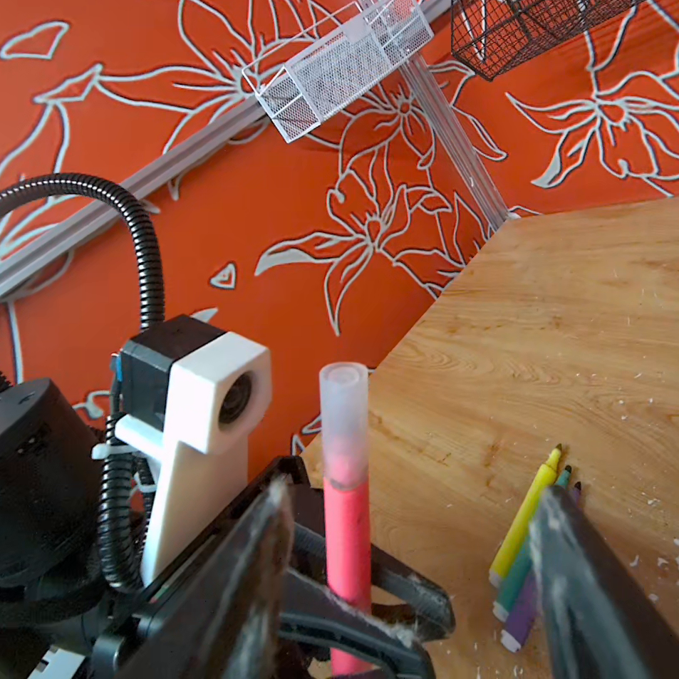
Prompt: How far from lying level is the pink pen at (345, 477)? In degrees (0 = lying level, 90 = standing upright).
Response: 56 degrees.

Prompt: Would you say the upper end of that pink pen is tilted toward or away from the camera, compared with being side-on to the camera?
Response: Toward.

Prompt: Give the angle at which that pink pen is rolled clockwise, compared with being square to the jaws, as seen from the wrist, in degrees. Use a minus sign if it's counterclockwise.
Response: 0

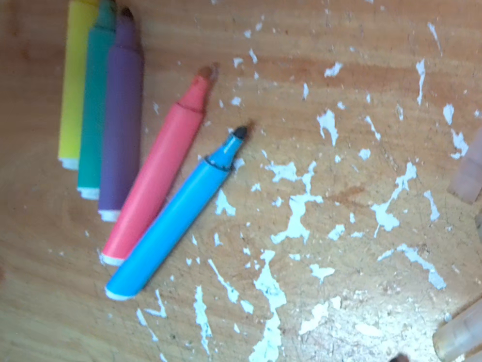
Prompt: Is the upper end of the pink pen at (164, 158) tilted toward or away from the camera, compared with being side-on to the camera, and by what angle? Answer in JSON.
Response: {"direction": "toward", "degrees": 17}

